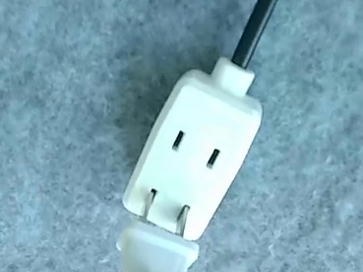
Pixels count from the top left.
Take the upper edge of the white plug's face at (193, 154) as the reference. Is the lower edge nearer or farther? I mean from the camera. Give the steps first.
Normal (right, down, forward): (-0.10, 0.24, -0.97)
Result: farther
